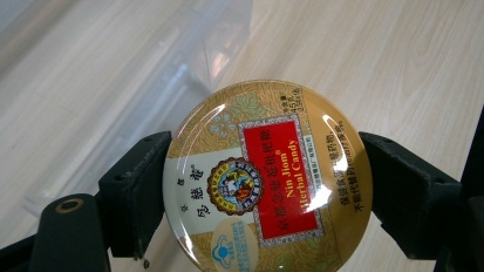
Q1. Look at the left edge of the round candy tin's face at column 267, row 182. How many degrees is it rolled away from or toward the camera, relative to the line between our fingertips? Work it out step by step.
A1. Normal (right, down, forward): x=0.04, y=-0.09, z=-0.99
Line between the fingertips: x=1.00, y=0.01, z=0.00
Result: Toward by 2°.

